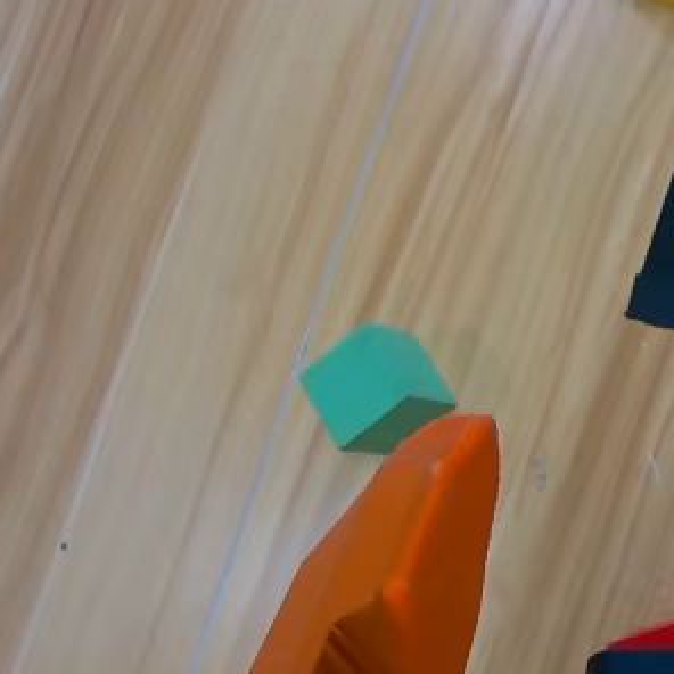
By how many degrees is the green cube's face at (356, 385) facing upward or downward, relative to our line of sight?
Up by 10°.
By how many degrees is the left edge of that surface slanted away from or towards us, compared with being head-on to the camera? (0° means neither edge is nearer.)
Away by 36°.
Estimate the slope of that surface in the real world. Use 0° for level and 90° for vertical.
1°.
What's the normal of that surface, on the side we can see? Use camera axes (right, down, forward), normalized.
(-0.60, -0.18, -0.78)
